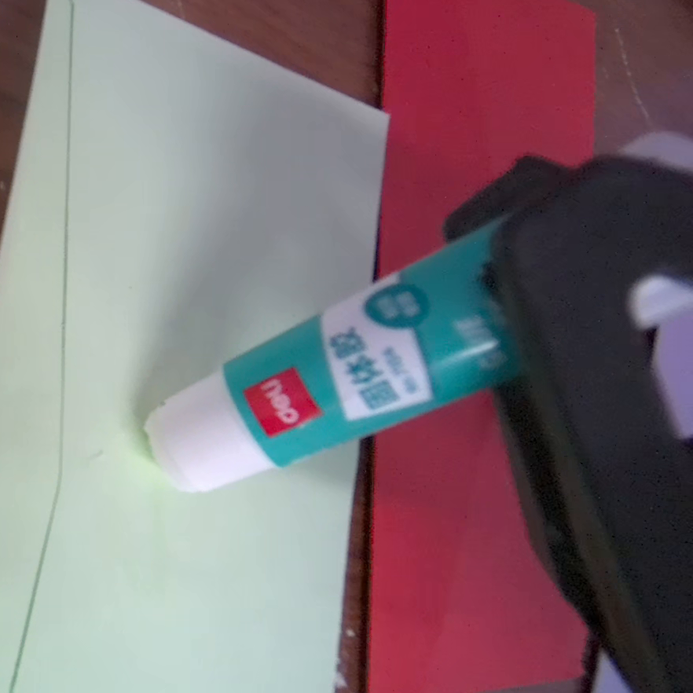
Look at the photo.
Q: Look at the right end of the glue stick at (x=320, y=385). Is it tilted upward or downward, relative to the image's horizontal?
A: Up.
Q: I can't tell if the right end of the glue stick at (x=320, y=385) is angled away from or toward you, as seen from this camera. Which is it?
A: Toward.
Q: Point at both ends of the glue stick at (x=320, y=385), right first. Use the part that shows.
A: (x=547, y=280) and (x=156, y=461)
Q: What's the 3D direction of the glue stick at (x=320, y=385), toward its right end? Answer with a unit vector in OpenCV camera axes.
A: [0.84, -0.49, -0.25]
